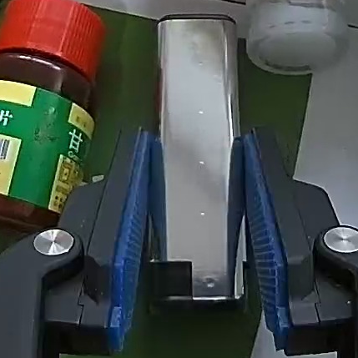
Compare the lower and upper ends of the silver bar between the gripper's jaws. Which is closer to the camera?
the lower end

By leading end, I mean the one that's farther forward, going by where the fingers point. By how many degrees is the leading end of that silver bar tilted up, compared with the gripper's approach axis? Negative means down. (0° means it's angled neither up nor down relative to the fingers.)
43

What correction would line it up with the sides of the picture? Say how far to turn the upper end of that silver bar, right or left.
0 deg

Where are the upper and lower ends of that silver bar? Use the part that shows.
x=198, y=17 and x=198, y=304

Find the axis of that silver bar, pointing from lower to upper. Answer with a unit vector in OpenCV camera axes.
[0.01, -0.97, 0.24]

